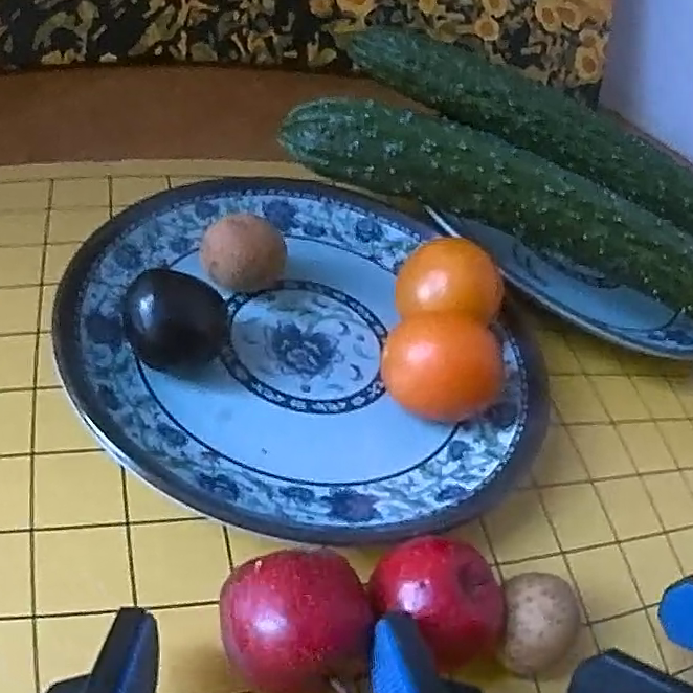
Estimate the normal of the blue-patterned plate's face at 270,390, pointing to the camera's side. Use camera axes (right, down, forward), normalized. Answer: (0.27, -0.70, -0.66)
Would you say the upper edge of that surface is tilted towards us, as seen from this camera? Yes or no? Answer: no
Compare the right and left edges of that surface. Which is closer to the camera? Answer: left
